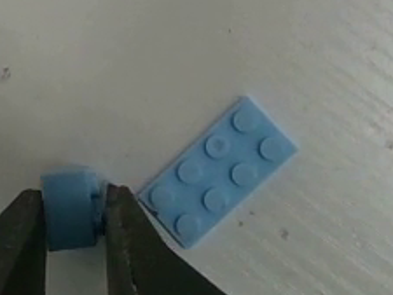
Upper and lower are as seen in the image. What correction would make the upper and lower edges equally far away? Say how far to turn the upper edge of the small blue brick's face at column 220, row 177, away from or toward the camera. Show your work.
Normal (right, down, forward): x=-0.04, y=-0.05, z=-1.00
Result: 0°

